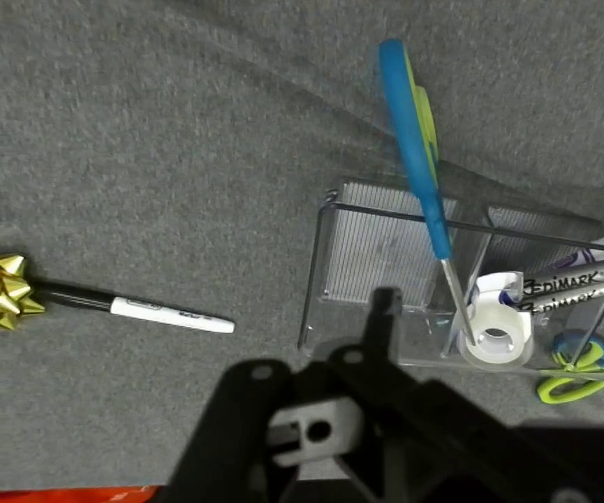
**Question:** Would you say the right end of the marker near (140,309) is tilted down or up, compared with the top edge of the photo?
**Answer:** Down.

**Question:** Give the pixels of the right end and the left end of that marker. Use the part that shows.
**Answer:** (234,328) and (30,287)

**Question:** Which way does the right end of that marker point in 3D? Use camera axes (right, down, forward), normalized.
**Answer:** [0.96, 0.26, 0.09]

